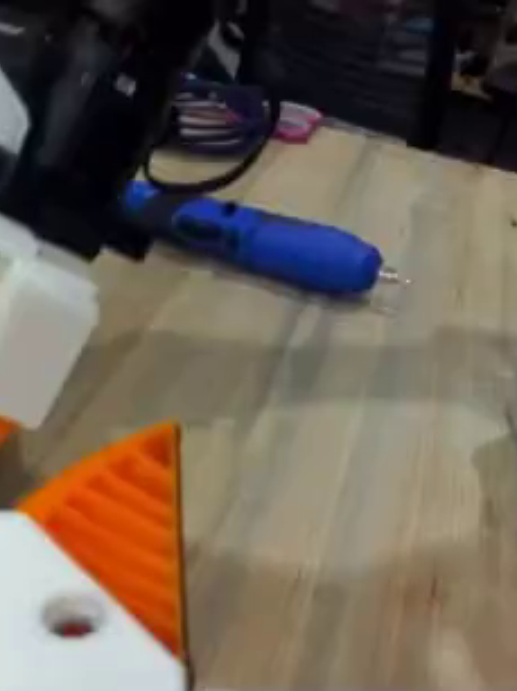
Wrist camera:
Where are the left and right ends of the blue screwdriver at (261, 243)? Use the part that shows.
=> (122, 204) and (402, 282)
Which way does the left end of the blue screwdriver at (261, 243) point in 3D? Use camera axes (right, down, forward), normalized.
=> [-0.94, -0.29, 0.18]
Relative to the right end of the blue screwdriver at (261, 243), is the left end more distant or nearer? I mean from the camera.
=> More distant.
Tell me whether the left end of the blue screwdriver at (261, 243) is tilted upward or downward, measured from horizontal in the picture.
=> Up.
